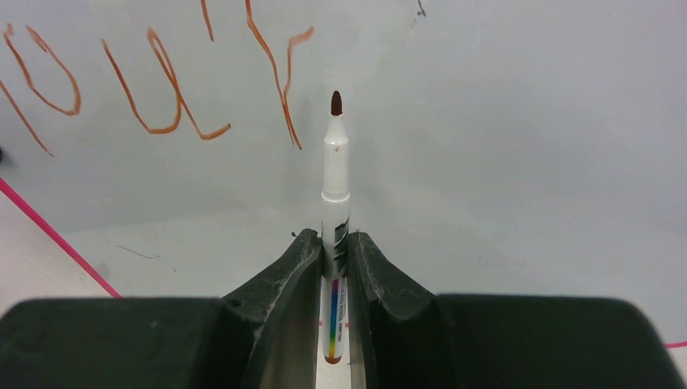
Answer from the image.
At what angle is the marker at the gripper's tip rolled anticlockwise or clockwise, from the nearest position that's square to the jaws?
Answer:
Clockwise by 1 degree.
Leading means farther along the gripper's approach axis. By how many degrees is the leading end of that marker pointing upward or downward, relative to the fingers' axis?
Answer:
Upward by 67 degrees.
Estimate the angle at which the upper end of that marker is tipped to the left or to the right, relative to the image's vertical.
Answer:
To the right by 1 degree.
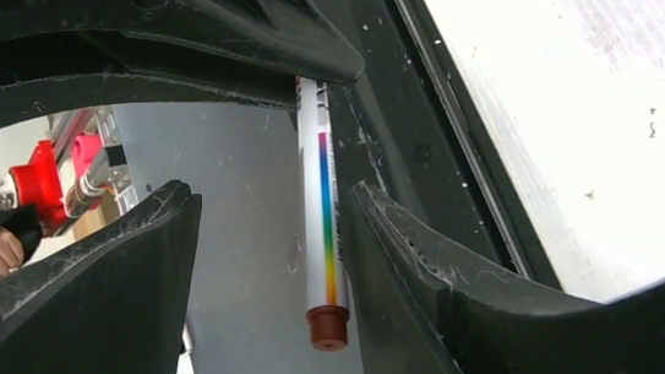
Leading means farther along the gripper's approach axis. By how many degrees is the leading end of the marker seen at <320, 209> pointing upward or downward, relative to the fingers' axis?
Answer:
0 degrees.
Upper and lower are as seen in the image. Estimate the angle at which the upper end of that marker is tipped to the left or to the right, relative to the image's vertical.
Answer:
To the left by 4 degrees.
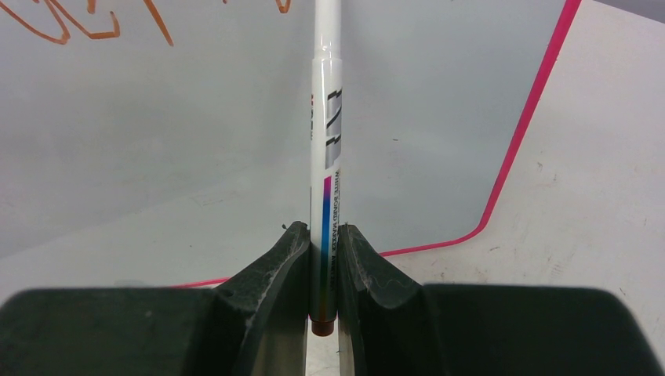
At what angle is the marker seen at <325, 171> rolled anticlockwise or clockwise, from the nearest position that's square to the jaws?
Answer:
Clockwise by 1 degree.
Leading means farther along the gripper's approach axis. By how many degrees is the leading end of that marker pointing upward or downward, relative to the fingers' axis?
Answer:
Upward by 49 degrees.
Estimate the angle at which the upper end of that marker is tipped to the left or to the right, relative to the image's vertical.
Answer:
To the right by 1 degree.
